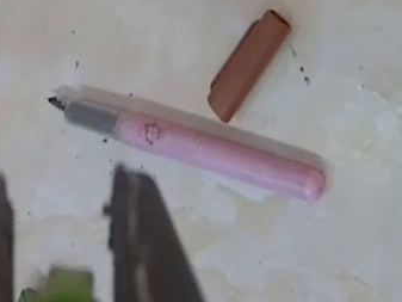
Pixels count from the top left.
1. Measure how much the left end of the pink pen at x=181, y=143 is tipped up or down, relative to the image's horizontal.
18 degrees up.
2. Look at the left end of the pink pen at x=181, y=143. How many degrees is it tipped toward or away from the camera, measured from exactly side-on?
27 degrees away from the camera.
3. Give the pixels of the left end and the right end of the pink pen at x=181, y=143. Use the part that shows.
x=49, y=101 and x=324, y=188
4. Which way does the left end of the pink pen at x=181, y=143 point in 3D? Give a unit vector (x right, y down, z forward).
[-0.88, -0.21, 0.42]
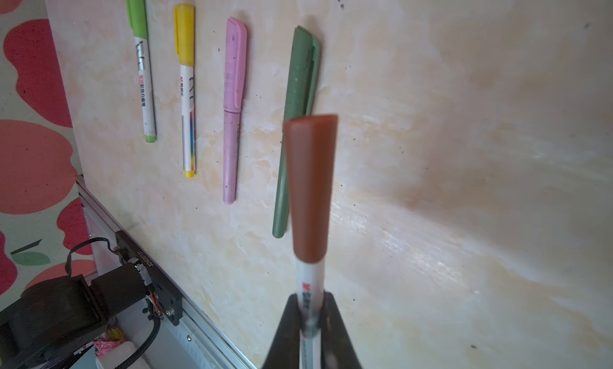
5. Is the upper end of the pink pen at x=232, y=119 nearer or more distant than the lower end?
Nearer.
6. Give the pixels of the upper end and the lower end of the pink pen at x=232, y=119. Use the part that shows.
x=236, y=18 and x=228, y=204
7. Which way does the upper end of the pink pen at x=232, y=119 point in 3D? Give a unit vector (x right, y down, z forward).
[0.20, -0.87, -0.46]
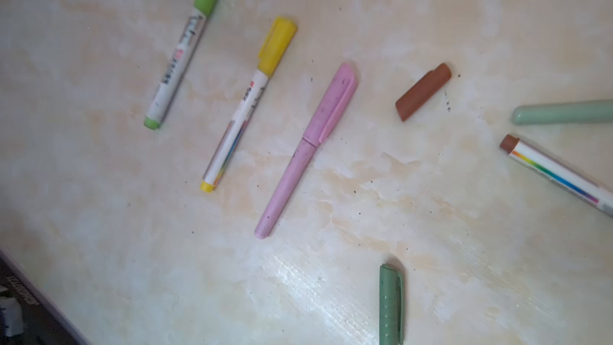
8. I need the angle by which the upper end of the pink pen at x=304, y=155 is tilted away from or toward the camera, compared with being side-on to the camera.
7 degrees toward the camera.
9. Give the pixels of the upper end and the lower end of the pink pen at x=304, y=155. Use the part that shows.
x=352, y=69 and x=257, y=237
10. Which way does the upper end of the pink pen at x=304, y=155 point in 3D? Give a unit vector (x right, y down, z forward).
[0.52, -0.84, -0.16]
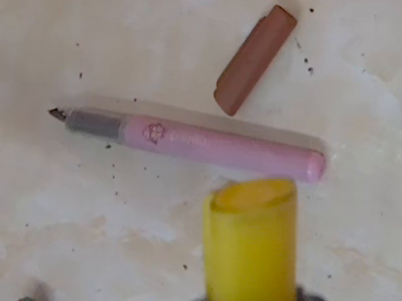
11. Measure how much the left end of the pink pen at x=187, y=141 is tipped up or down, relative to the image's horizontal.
12 degrees up.
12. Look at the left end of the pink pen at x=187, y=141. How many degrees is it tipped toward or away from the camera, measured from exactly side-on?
26 degrees away from the camera.
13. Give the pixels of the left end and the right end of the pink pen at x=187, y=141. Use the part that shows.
x=49, y=112 and x=324, y=170
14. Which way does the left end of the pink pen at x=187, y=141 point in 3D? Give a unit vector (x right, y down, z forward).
[-0.89, -0.18, 0.41]
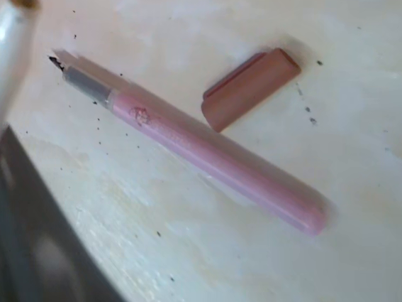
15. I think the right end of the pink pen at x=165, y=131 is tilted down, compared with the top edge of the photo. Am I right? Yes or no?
Yes.
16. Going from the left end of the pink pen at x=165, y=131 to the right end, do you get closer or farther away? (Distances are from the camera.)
Closer.
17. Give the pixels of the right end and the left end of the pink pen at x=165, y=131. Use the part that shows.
x=323, y=227 and x=49, y=60
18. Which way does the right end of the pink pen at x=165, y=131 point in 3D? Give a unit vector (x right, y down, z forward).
[0.87, 0.42, -0.26]
